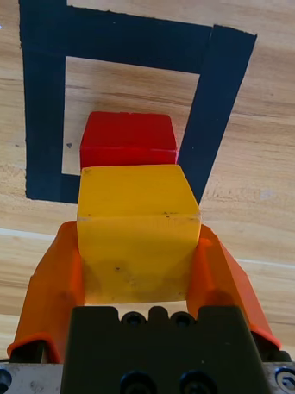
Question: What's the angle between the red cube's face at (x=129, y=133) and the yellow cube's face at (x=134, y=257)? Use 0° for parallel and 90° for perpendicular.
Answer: 88°

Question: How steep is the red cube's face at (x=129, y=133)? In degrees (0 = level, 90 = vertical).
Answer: 89°

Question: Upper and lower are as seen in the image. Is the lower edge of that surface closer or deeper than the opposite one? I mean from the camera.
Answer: Closer

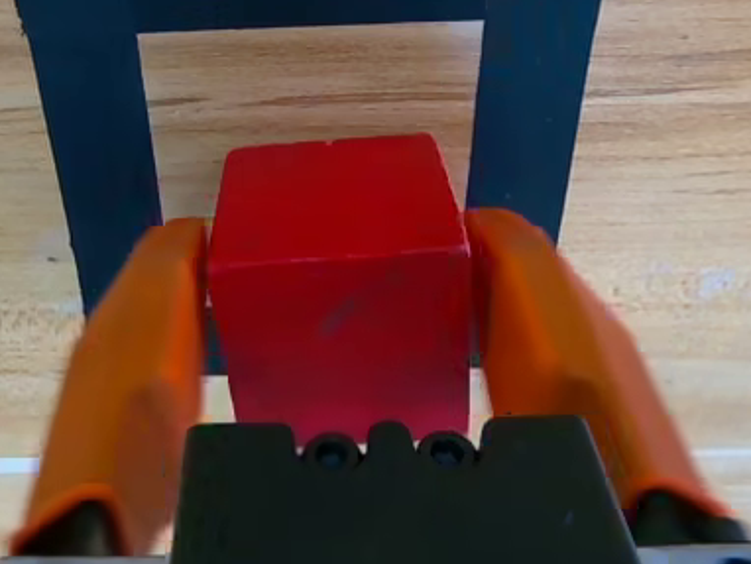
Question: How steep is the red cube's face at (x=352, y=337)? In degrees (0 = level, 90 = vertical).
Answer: 2°

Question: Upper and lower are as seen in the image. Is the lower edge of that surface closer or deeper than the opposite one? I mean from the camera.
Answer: Deeper

